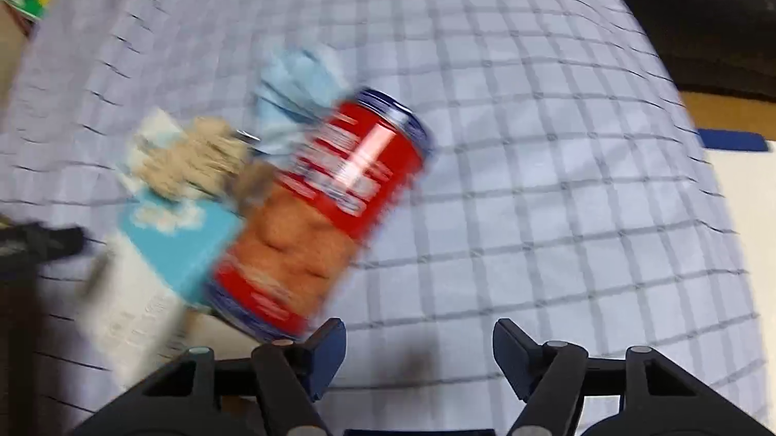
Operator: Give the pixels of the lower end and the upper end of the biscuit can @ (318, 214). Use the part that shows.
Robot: (247, 333) and (396, 100)
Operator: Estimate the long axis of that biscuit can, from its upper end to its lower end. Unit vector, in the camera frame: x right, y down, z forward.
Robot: x=-0.52, y=0.84, z=-0.18
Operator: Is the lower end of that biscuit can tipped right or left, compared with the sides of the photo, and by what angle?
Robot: left by 33 deg
